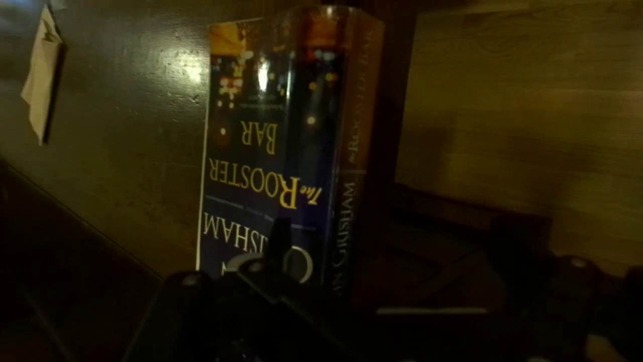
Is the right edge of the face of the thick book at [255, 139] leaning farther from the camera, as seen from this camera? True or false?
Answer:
False
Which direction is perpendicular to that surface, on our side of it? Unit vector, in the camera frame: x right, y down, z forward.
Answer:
[-0.65, 0.03, -0.76]
